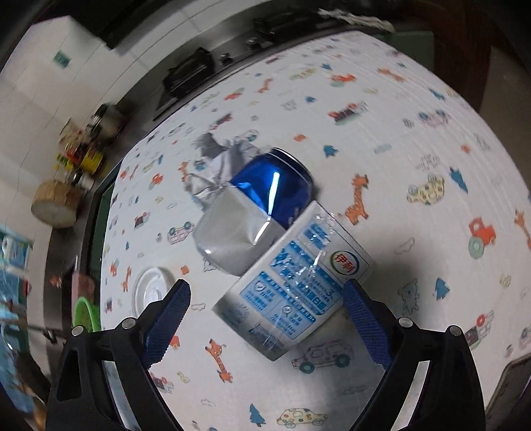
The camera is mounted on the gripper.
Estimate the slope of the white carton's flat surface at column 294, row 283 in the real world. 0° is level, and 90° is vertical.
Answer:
26°
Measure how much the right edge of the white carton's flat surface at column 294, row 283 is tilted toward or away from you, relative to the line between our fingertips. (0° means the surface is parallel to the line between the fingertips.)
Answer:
7° toward
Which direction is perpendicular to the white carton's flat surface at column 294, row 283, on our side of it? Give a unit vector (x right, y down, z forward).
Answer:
(-0.11, -0.09, -0.99)
